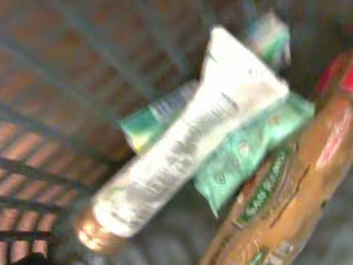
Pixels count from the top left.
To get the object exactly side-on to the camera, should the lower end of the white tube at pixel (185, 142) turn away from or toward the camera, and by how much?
Turn it toward the camera by 14 degrees.
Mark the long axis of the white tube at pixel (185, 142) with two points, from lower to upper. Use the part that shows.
(108, 230) and (258, 58)
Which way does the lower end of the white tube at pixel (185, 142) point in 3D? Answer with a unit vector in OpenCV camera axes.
x=-0.63, y=0.74, z=0.22
